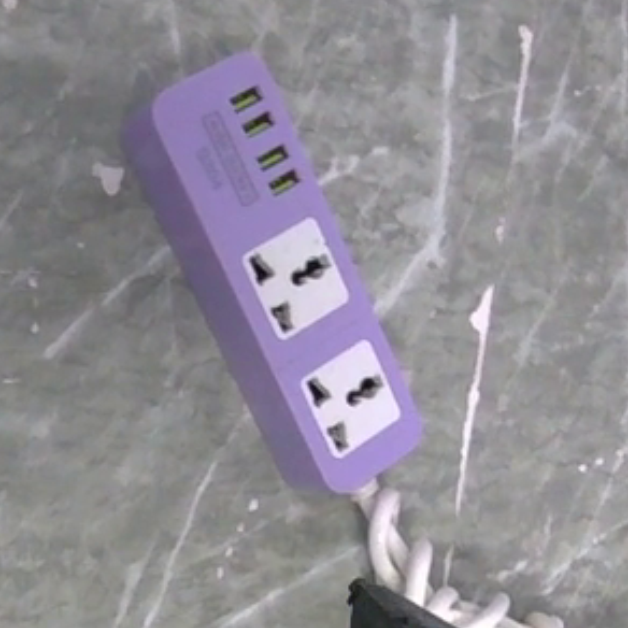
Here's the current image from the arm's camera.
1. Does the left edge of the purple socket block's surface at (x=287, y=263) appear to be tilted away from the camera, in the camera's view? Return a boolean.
false
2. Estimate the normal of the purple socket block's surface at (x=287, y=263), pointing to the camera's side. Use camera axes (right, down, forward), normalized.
[0.53, -0.08, -0.85]
